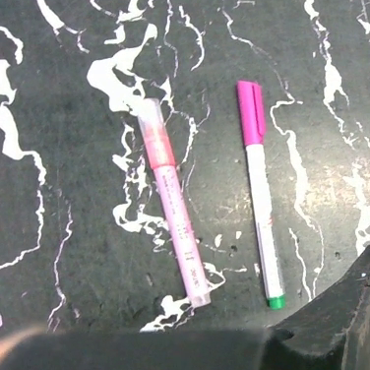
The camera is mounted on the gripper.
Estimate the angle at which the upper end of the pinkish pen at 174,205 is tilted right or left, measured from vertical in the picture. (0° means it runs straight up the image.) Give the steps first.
Ends: upper 145,99; lower 202,306
Result: 15 degrees left.
